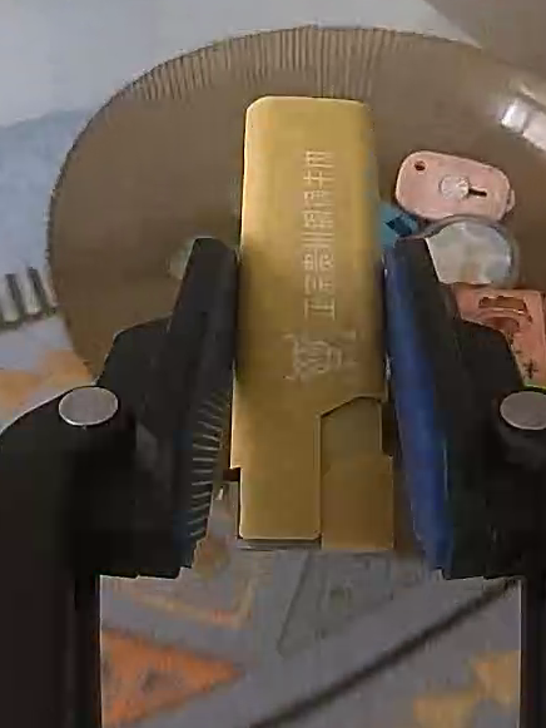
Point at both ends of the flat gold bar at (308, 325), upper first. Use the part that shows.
(310, 95) and (306, 551)

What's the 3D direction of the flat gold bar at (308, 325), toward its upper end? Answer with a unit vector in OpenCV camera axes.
[0.03, -0.97, 0.22]

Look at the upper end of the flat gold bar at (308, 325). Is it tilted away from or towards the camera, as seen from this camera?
away from the camera

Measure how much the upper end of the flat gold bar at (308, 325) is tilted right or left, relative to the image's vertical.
right by 1 degree

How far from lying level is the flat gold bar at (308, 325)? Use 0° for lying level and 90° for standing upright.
21 degrees

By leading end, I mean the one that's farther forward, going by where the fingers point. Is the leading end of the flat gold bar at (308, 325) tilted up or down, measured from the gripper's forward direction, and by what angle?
up by 40 degrees

